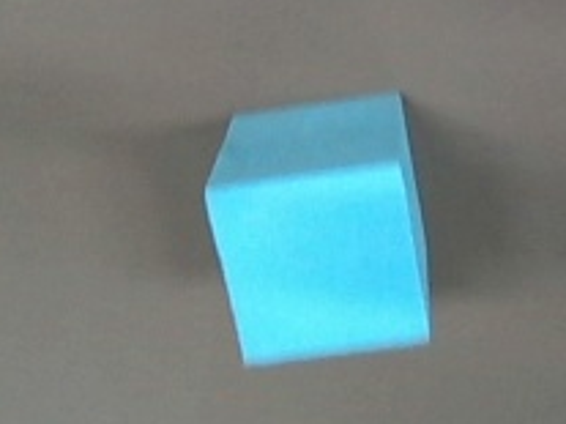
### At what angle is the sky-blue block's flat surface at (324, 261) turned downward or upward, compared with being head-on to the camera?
28° downward

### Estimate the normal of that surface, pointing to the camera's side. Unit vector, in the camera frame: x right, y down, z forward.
[-0.11, 0.43, -0.90]

